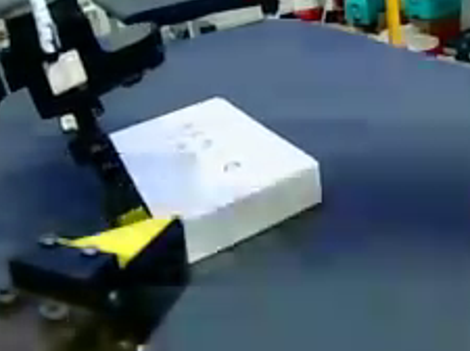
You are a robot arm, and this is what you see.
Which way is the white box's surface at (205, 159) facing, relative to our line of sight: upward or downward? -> Up
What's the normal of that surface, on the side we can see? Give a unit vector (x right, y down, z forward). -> x=-0.20, y=-0.81, z=-0.55
